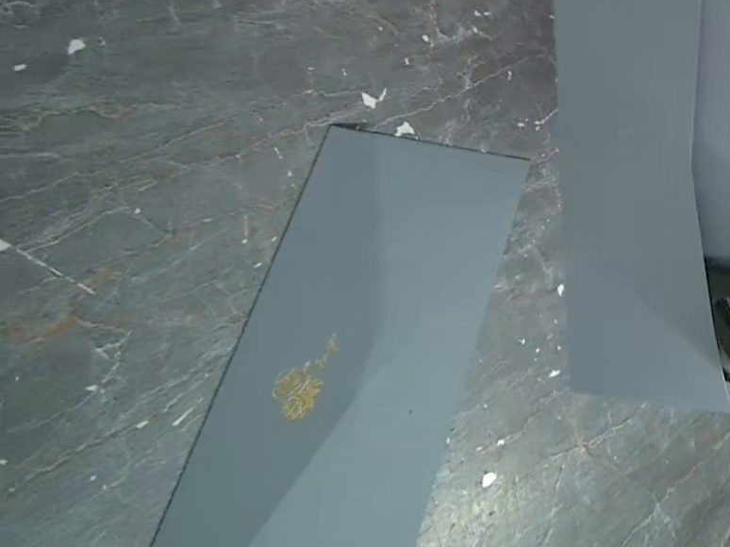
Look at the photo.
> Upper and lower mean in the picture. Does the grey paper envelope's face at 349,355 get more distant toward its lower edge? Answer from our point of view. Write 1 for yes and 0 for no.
1
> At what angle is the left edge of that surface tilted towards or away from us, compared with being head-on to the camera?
towards us by 15 deg
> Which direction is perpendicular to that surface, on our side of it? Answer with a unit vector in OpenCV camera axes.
(0.25, 0.12, -0.96)
